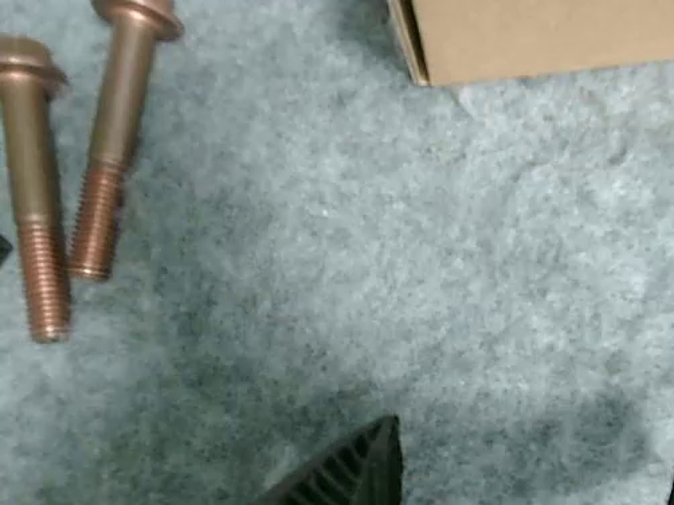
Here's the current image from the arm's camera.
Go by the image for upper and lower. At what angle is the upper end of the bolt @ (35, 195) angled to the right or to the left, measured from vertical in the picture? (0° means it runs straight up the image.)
Left by 6°

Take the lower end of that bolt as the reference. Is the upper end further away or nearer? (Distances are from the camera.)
Further away

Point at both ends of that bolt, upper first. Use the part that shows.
(19, 37) and (52, 342)

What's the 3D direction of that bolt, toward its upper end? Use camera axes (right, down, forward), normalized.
(-0.14, -0.97, 0.20)

